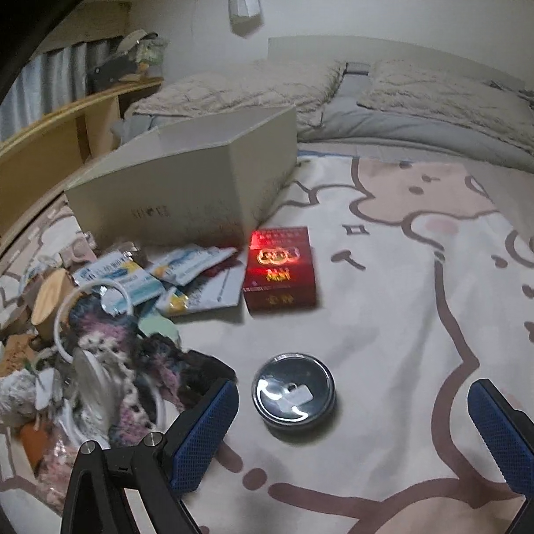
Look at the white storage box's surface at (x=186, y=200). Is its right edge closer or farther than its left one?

Closer

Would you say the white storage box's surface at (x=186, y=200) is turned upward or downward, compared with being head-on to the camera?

Down

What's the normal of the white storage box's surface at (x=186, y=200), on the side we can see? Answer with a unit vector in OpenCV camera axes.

x=-0.25, y=0.67, z=-0.70

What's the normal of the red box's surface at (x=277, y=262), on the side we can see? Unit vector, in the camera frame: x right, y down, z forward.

x=-0.13, y=-0.78, z=-0.61

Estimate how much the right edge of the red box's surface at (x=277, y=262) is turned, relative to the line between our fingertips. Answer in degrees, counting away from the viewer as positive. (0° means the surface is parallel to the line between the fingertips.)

5

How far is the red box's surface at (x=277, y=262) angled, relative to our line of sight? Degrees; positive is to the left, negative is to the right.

10

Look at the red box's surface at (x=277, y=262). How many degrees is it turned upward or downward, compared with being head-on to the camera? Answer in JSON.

{"direction": "up", "degrees": 53}

